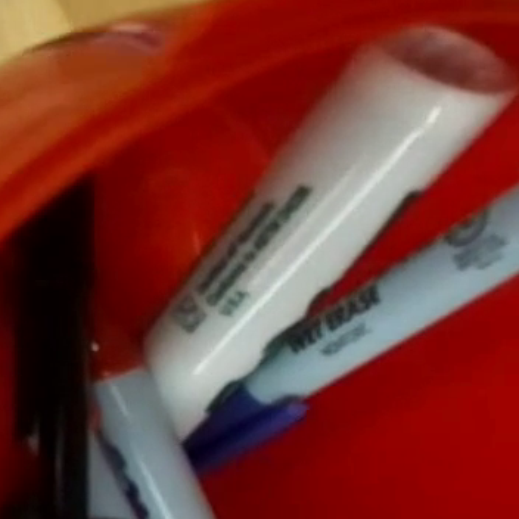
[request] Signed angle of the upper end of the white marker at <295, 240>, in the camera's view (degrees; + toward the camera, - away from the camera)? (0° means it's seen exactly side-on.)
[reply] 25
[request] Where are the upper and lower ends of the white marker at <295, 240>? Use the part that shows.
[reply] <465, 37> and <149, 413>
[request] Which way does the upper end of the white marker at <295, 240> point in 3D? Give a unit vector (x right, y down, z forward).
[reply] [0.51, -0.74, -0.44]
